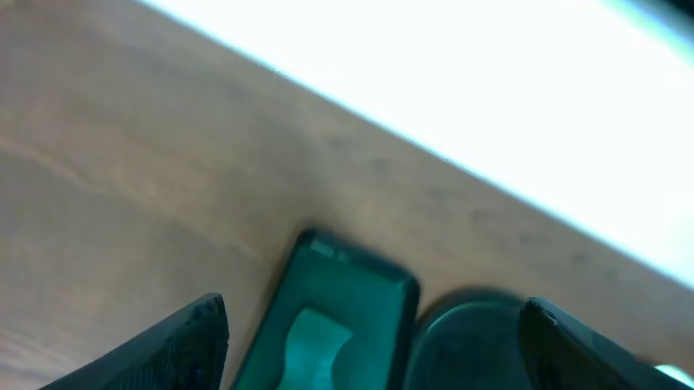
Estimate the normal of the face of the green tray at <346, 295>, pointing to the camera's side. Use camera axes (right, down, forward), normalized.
[0.33, -0.50, -0.80]
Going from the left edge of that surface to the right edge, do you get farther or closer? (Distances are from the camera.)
farther
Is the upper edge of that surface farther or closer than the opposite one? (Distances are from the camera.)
farther
